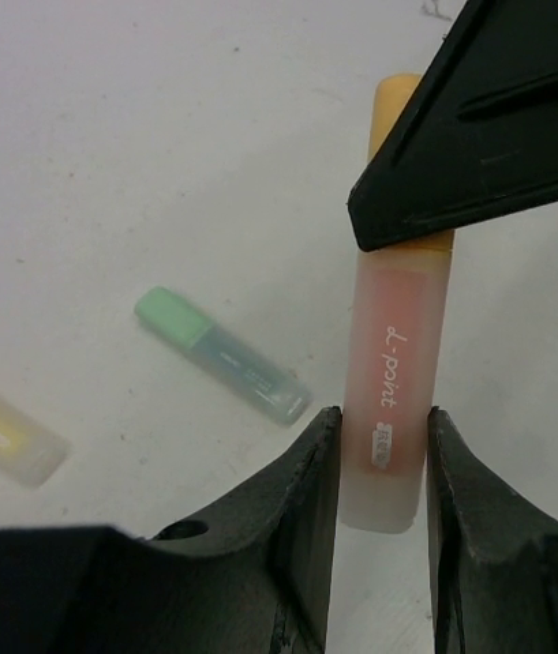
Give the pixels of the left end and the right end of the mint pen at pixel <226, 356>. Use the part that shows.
<144, 295> and <301, 413>
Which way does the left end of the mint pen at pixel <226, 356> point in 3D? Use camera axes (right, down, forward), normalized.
x=-0.77, y=-0.59, z=0.24
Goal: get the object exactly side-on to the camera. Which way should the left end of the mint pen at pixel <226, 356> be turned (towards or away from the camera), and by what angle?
turn it towards the camera by 16°
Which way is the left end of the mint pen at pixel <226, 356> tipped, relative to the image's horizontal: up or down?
up
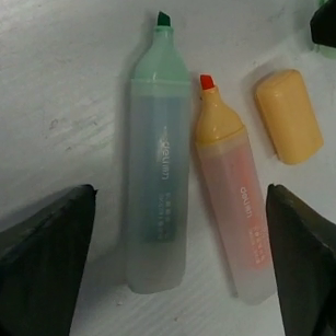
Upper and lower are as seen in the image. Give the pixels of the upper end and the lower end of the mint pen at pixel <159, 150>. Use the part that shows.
<164, 12> and <153, 292>
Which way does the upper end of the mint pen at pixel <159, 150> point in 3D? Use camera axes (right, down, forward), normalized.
x=0.03, y=-1.00, z=-0.09
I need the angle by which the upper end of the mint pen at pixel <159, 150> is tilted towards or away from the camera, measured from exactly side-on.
towards by 3°
